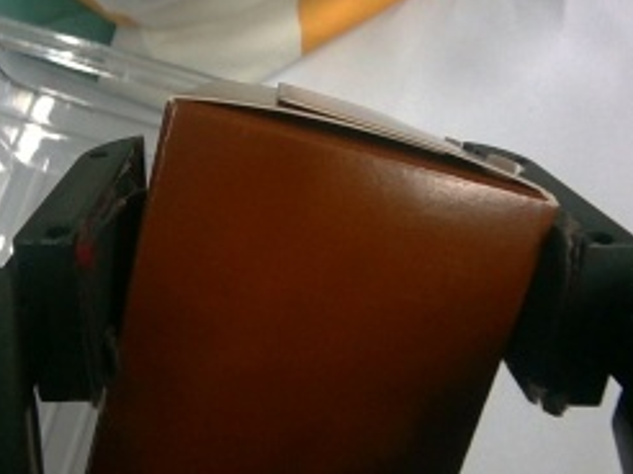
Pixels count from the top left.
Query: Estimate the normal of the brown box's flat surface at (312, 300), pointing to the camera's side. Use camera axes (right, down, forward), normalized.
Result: (0.09, 0.26, -0.96)
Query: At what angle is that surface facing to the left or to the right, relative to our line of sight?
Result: right by 5°
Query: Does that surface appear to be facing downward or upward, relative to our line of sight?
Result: down
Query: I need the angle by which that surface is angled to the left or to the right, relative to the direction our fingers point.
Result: left by 2°
